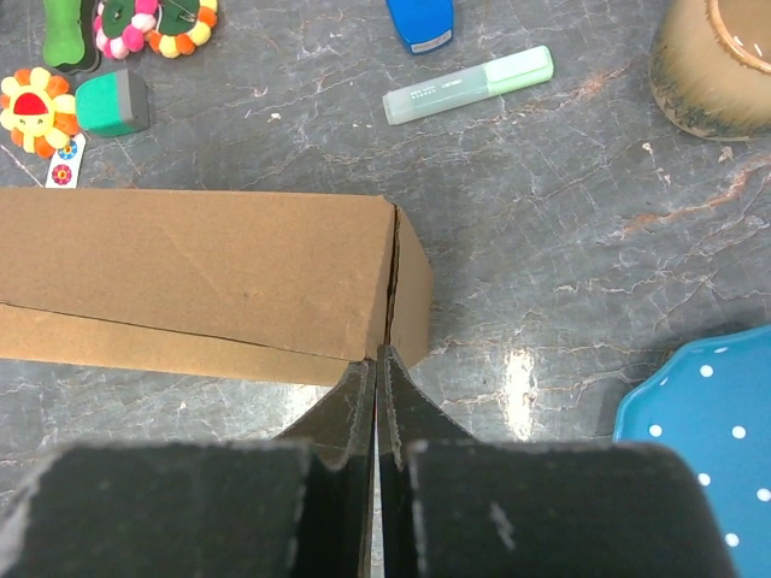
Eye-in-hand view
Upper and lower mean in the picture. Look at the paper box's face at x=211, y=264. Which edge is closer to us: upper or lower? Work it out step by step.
Normal (right, down, forward): (-0.12, -0.42, -0.90)
Result: lower

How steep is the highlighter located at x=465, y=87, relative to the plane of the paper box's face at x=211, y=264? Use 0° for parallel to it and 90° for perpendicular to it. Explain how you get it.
Ends: left x=385, y=112; right x=552, y=60
Axis, right to left (right, down, forward): (-0.95, 0.23, 0.19)
Other normal: (-0.12, -0.42, -0.90)
Result: 9°

